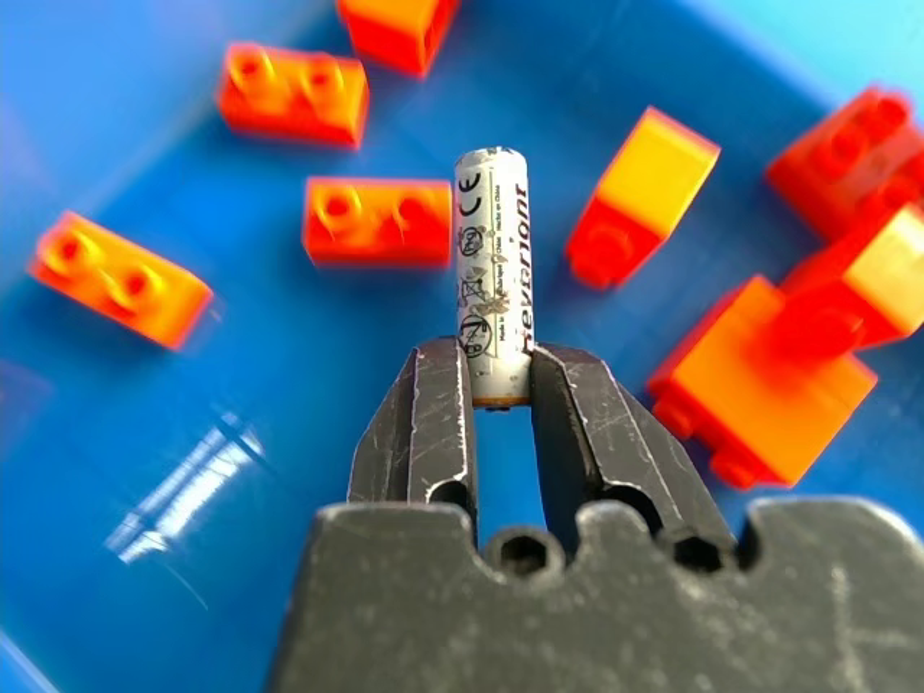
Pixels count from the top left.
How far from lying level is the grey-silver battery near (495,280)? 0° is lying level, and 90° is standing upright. 2°
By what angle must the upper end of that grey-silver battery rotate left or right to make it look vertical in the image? turn it right by 2°
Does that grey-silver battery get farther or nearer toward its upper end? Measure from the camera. farther
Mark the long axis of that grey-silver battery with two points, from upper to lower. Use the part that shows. (489,147) and (500,408)
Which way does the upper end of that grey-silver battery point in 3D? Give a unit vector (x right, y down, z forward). x=-0.03, y=-0.98, z=0.18
